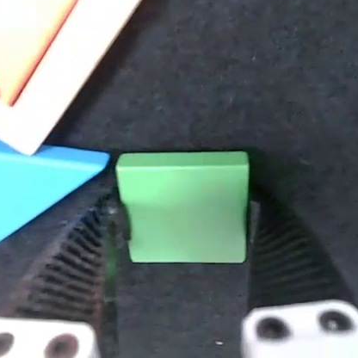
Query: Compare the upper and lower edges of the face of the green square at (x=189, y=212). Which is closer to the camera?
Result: upper
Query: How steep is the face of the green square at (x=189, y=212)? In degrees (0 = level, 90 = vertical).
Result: 1 deg
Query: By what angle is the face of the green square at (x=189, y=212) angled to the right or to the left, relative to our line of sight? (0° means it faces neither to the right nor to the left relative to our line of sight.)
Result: 4 deg left
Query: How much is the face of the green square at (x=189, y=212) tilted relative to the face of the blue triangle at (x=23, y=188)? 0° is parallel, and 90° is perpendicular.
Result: 1 deg
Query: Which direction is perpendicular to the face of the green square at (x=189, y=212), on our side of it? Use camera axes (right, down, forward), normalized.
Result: [-0.07, 0.56, -0.82]
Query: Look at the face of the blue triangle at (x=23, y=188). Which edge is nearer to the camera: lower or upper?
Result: upper
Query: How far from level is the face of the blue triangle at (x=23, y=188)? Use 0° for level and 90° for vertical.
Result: 1 deg
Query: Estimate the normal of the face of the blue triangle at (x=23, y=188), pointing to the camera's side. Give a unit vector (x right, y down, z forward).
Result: [-0.06, 0.56, -0.83]
